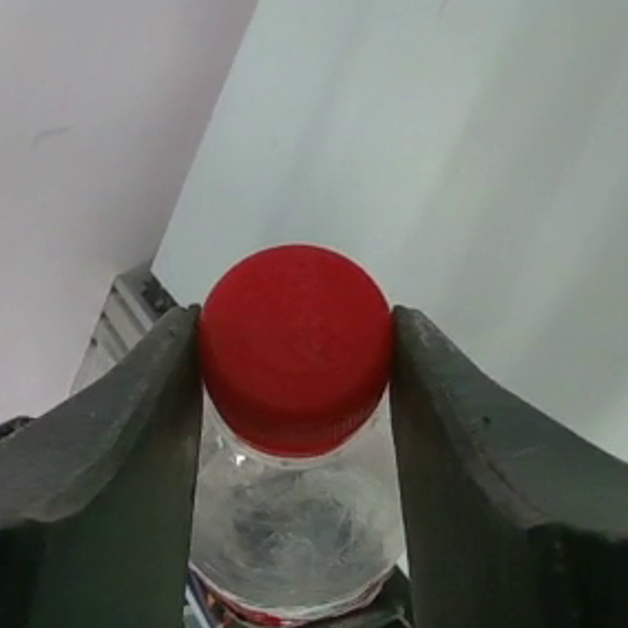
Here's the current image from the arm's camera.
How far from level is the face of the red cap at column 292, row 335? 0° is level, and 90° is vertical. 52°.
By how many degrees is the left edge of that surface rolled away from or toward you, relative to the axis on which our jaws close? 1° toward.
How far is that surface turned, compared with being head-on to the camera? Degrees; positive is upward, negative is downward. 19
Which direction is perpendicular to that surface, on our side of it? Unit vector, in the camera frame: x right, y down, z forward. x=0.01, y=-0.35, z=-0.94
